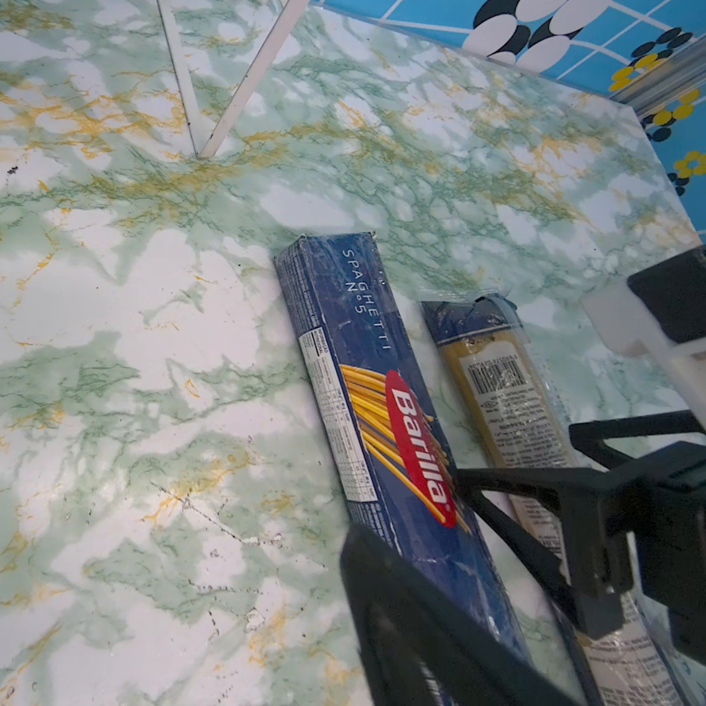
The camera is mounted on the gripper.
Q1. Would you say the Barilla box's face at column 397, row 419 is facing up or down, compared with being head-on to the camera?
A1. Up

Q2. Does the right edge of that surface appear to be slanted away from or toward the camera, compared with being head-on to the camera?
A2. Away

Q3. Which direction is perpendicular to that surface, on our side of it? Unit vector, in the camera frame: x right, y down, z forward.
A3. (0.66, -0.28, -0.70)

